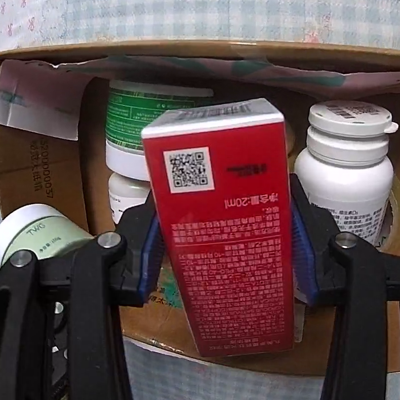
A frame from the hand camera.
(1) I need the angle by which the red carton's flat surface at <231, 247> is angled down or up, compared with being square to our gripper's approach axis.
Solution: 8° up.
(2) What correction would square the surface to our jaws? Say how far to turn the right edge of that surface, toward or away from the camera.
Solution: Turn it 4° toward the camera.
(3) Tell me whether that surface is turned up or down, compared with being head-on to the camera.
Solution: Down.
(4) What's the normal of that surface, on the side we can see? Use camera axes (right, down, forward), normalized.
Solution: x=-0.01, y=0.42, z=-0.91
